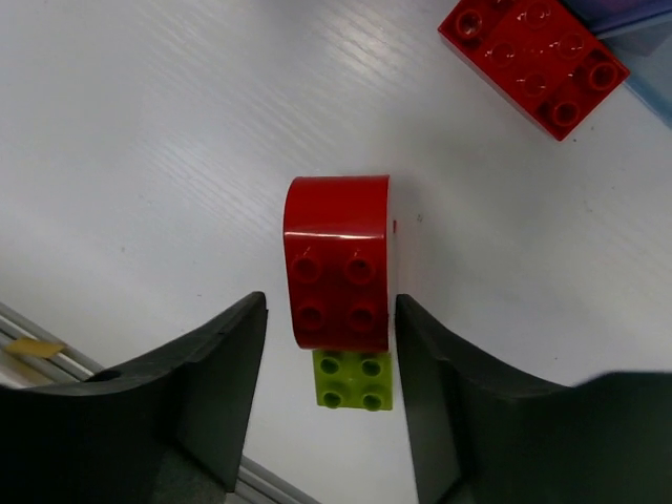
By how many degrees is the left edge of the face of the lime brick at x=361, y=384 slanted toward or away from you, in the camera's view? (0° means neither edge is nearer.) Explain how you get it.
Normal (right, down, forward): [-0.08, 0.51, -0.86]
Result: Away by 2°
